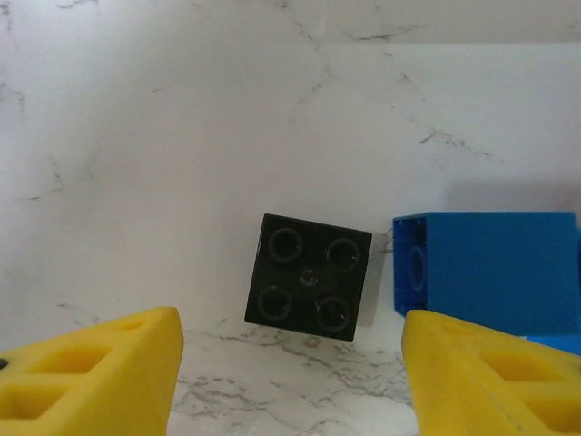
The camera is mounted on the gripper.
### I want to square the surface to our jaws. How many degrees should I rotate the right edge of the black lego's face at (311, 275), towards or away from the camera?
turn it towards the camera by 2 degrees

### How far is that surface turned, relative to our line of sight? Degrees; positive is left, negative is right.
-5

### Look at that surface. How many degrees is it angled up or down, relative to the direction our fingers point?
up by 32 degrees

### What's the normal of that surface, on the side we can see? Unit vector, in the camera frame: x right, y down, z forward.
(0.03, -0.04, -1.00)

